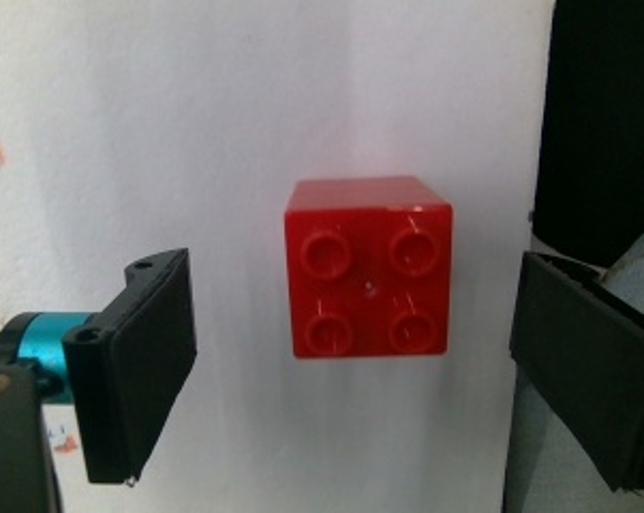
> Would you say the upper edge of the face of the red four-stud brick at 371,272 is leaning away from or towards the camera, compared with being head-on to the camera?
towards
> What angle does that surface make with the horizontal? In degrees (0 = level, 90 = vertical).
6 deg
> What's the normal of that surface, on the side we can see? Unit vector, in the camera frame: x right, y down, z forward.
x=-0.03, y=0.19, z=-0.98
